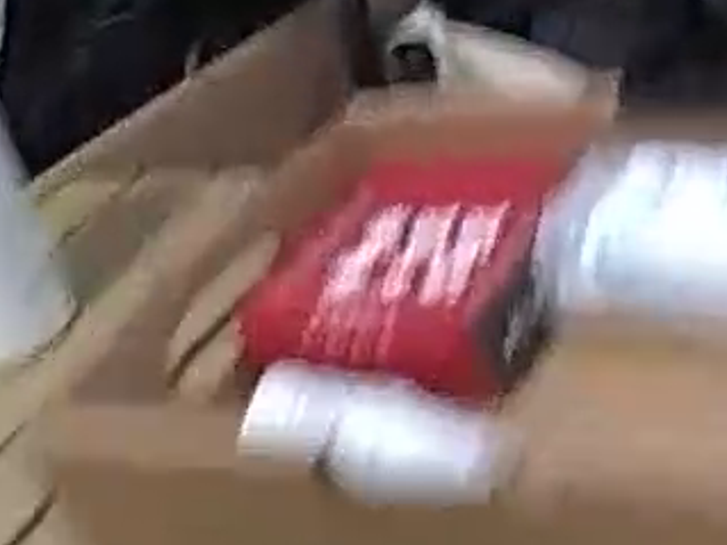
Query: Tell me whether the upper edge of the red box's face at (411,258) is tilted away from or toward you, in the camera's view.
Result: Away from me
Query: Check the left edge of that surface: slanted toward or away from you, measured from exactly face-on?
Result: Away from me
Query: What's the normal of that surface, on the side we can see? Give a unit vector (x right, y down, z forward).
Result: [-0.31, -0.81, -0.49]
